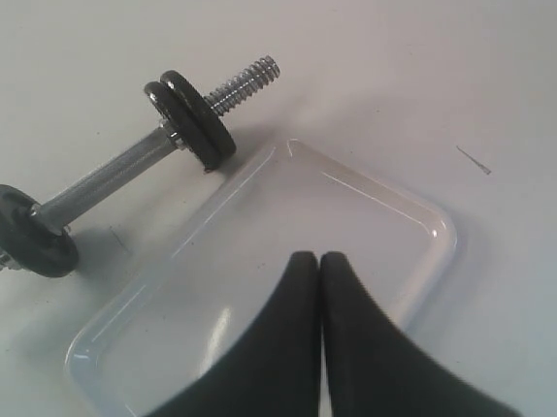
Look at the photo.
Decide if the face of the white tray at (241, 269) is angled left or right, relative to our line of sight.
left
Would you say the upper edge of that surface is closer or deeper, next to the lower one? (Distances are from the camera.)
deeper
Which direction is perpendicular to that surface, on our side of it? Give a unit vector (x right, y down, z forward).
(-0.23, -0.53, -0.81)
